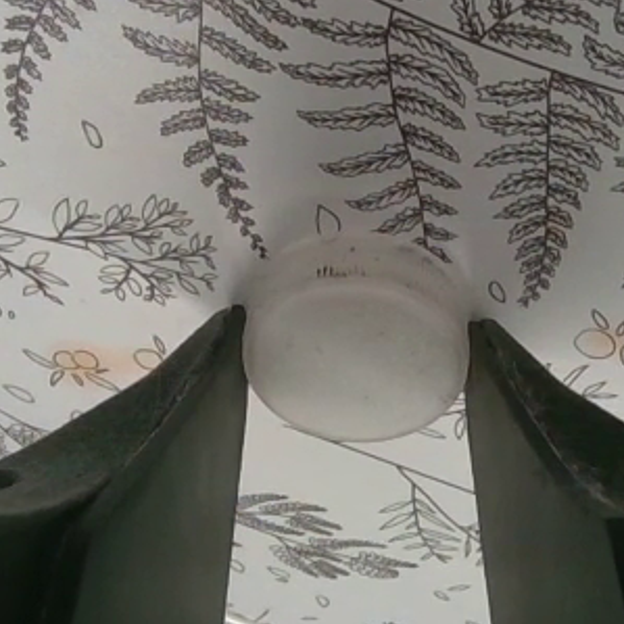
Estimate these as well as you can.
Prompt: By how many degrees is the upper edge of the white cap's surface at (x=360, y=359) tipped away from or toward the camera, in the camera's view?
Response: Toward by 41°.

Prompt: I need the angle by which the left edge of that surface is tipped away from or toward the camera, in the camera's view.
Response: Away by 1°.

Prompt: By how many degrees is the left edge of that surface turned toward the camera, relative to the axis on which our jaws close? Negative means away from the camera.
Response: 0

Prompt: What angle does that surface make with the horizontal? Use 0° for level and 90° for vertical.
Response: 6°.

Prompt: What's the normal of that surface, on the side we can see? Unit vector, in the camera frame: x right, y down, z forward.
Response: x=-0.06, y=0.61, z=-0.79

